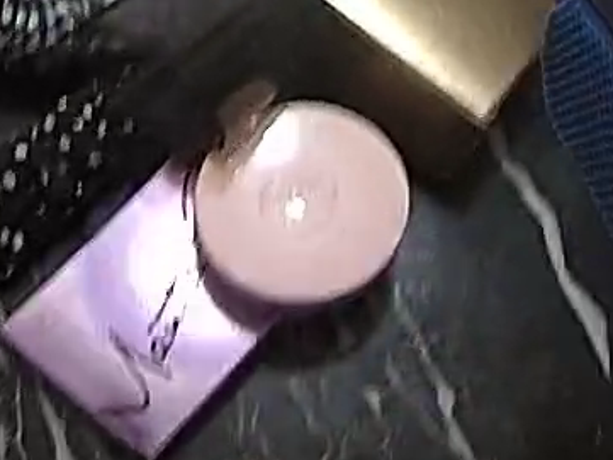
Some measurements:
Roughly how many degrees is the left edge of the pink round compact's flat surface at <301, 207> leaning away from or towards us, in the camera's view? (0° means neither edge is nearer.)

3 deg towards

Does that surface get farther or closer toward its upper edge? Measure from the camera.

Farther

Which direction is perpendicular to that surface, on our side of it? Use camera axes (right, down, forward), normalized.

x=0.05, y=-0.29, z=-0.95

